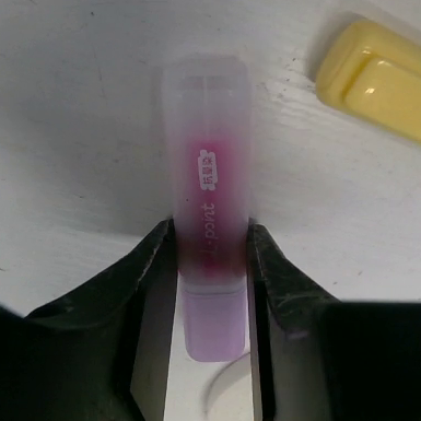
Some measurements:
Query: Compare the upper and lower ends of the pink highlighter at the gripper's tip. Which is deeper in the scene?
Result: lower
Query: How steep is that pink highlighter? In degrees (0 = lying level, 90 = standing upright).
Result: 6°
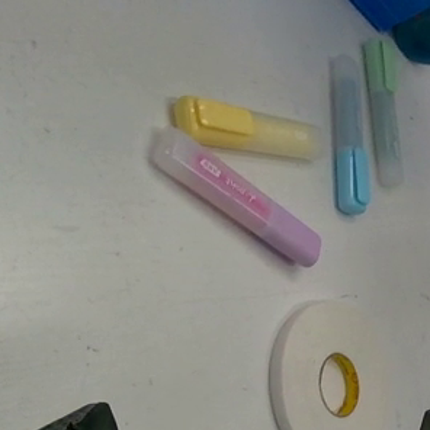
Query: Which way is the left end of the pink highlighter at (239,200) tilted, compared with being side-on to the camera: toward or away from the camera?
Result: toward
